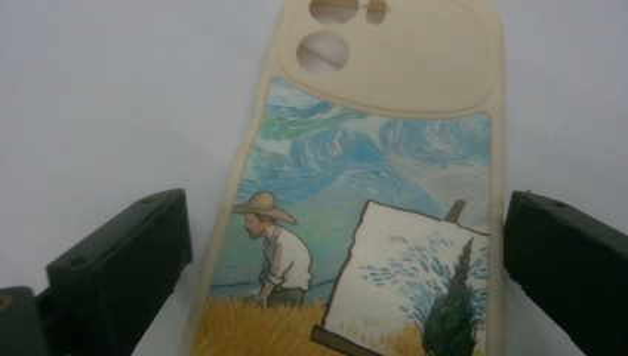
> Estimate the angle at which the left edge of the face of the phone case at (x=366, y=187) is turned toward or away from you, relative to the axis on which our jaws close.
2° away
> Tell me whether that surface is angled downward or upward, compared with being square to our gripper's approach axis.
Up
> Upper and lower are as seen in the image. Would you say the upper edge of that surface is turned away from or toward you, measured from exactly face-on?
Away
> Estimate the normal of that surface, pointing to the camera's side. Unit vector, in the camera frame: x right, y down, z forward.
x=-0.03, y=-0.33, z=-0.94
